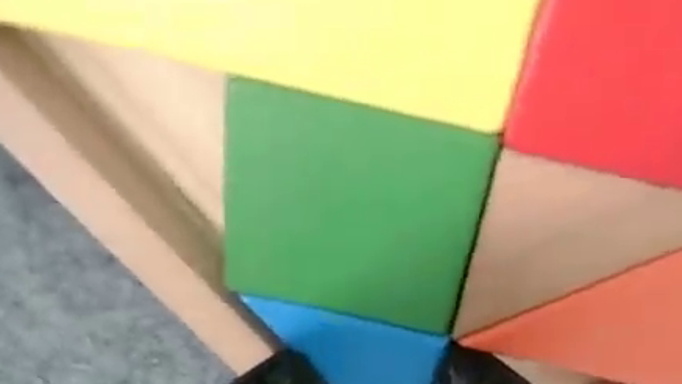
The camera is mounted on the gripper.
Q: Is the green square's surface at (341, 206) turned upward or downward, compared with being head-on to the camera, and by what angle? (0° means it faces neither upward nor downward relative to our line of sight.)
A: 35 deg down
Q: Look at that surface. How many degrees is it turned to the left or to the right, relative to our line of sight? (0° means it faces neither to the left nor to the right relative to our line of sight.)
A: 14 deg left
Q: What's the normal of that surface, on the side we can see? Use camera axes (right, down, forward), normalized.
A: (-0.20, 0.55, -0.81)
